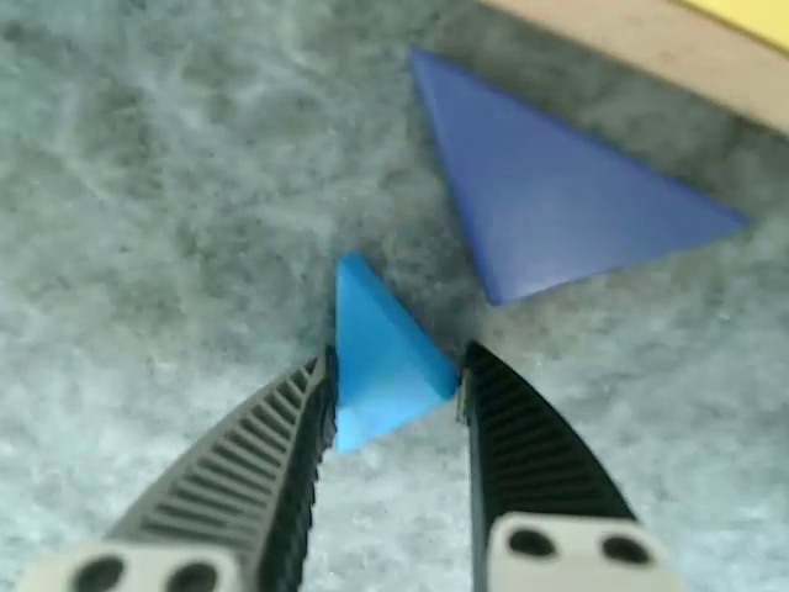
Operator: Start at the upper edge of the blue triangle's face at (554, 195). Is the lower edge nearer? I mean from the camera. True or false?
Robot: False
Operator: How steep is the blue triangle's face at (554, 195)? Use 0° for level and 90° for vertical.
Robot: 3°
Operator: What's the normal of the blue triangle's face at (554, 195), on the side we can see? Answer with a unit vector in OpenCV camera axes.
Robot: (0.02, 0.46, -0.89)
